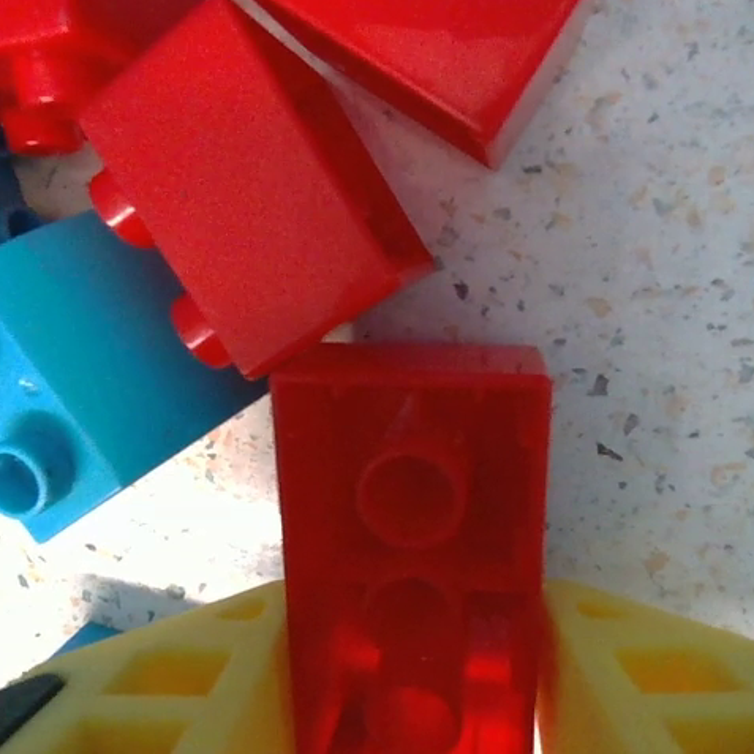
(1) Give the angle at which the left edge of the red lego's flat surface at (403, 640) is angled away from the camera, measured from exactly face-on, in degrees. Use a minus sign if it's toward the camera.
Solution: 6
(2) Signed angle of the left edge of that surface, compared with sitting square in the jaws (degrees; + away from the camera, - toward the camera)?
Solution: 4
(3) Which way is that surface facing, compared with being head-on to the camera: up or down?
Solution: Down
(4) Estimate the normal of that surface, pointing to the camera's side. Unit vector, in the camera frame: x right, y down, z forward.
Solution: x=-0.12, y=0.20, z=-0.97
